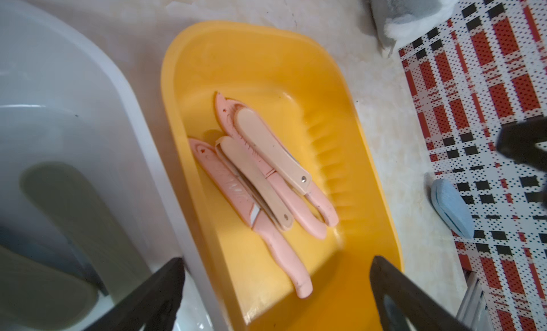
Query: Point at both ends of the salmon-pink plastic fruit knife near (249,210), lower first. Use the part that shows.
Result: (313,290) and (191,137)
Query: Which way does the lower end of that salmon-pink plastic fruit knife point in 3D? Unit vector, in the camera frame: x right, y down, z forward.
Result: [0.60, 0.77, 0.21]
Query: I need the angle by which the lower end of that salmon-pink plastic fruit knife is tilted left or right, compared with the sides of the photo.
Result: 38 deg right.
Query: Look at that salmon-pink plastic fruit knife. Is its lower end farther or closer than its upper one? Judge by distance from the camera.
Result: Farther.
